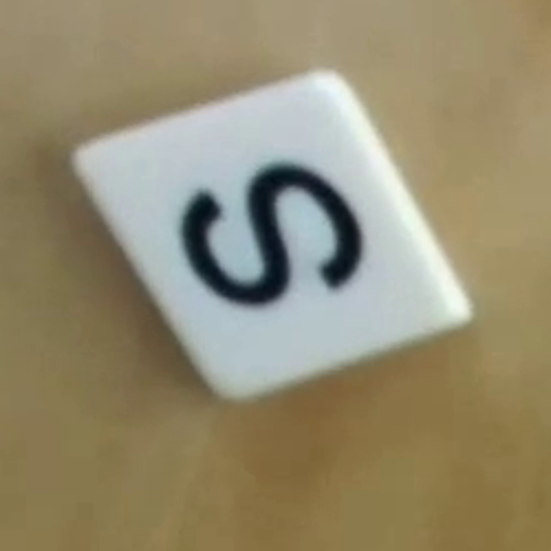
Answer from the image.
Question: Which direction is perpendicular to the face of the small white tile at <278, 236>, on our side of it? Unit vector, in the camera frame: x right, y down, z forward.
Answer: (-0.26, 0.01, -0.97)

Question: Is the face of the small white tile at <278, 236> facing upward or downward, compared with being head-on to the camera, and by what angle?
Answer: 1 degree up

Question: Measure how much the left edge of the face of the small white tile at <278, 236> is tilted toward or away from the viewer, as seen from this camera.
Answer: 15 degrees away

